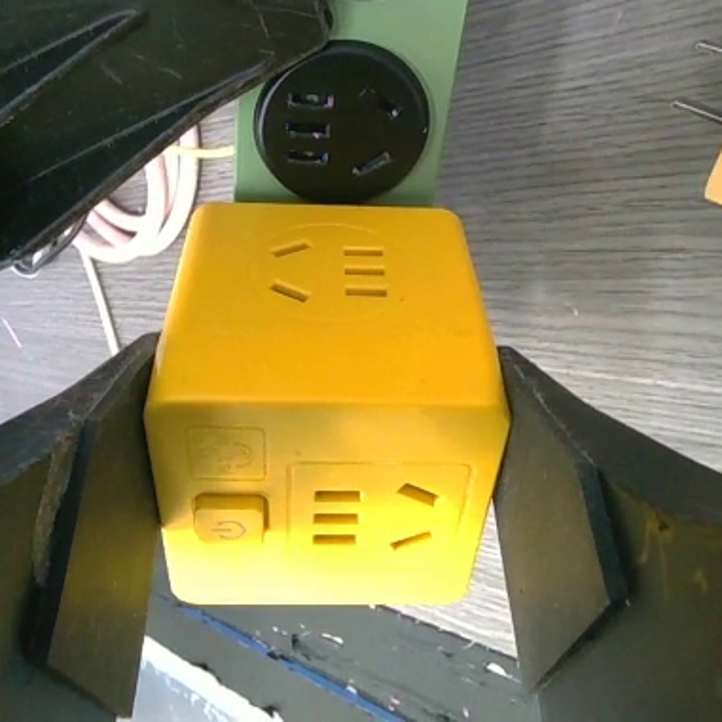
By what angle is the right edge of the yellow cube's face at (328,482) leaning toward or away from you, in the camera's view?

1 degree away from me.

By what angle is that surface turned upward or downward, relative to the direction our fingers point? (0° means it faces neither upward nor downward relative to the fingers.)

20 degrees upward.

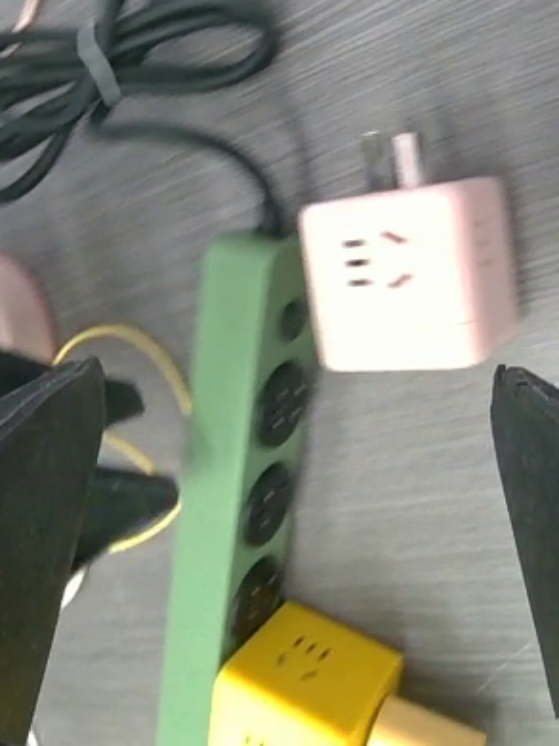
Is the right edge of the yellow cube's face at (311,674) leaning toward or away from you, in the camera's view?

Away from me.

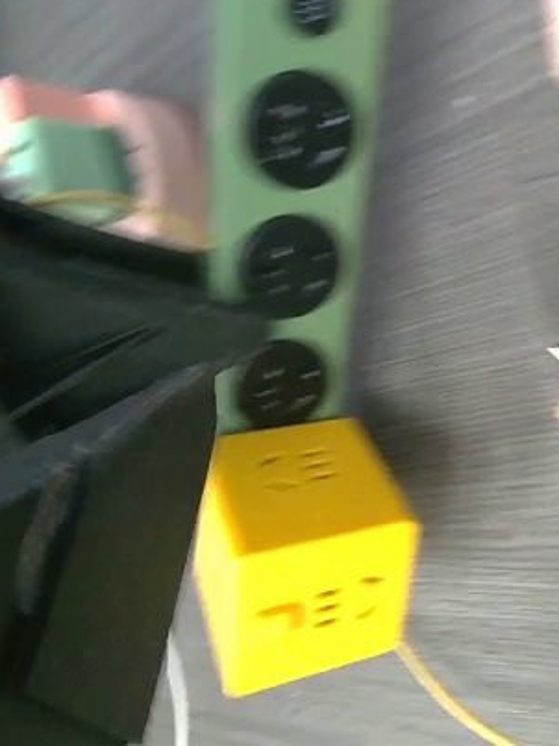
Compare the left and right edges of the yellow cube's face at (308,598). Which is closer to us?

The left edge.

